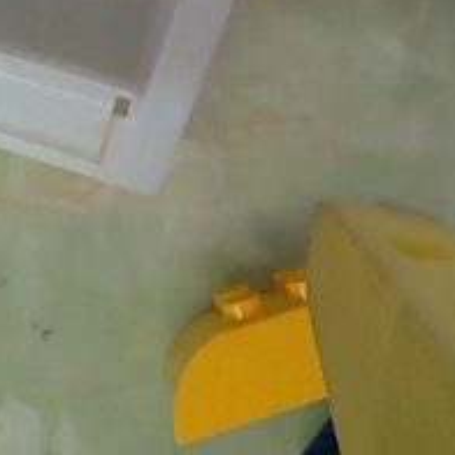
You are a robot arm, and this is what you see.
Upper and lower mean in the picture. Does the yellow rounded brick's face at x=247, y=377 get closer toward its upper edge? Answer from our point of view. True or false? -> True
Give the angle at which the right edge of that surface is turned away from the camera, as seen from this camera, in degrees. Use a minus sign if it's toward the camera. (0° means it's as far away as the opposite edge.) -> 8
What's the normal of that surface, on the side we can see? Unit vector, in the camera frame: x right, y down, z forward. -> x=0.12, y=0.08, z=-0.99
